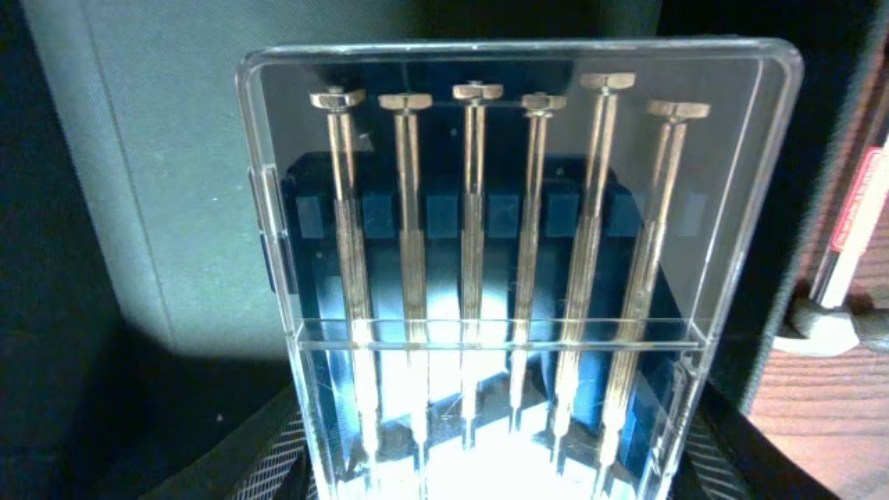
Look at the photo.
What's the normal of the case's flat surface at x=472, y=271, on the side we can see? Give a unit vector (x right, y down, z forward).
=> [-0.03, 0.35, -0.94]
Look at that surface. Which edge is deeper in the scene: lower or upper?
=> The lower edge.
